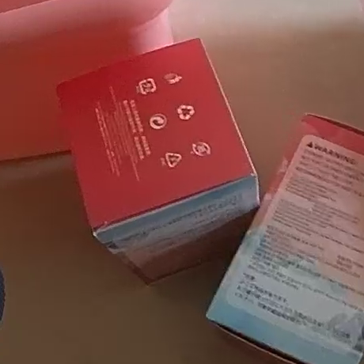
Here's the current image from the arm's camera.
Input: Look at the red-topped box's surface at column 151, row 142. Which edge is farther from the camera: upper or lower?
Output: upper
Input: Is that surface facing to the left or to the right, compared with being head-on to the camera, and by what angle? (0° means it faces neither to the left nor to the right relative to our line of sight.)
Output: 13 degrees left
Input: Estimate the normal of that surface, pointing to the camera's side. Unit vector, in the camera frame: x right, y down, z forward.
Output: (-0.15, -0.35, -0.92)
